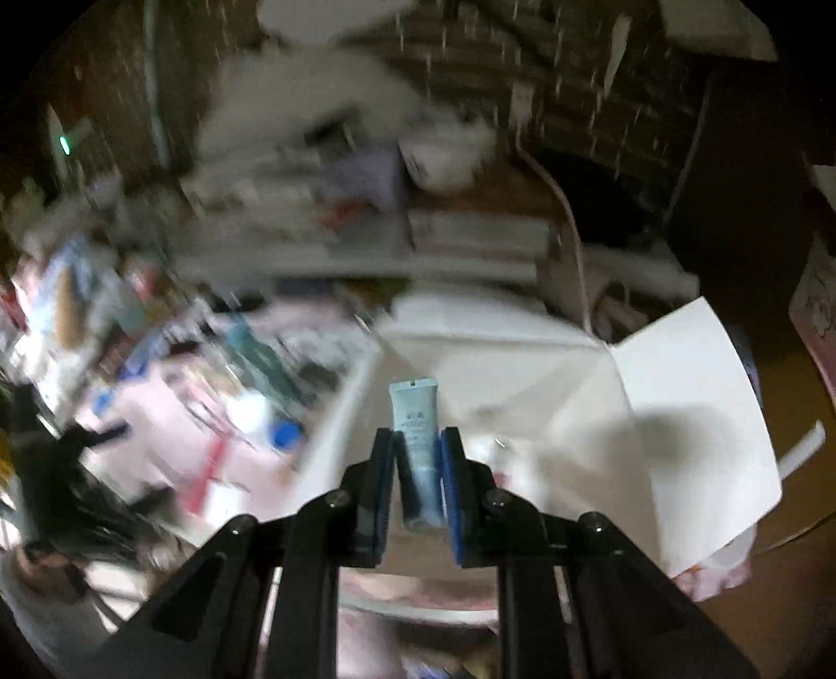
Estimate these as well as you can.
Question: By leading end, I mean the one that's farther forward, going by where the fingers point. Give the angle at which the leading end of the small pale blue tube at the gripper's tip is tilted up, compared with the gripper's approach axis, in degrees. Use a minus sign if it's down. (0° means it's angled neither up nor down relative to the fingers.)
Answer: 41

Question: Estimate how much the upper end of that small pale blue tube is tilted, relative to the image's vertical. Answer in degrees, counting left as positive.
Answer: 3

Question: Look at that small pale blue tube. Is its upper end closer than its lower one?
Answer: No.

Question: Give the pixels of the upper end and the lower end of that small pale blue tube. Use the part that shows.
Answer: [416, 378] and [424, 529]

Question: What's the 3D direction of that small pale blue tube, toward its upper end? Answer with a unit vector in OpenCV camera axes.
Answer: [-0.05, -0.81, 0.59]

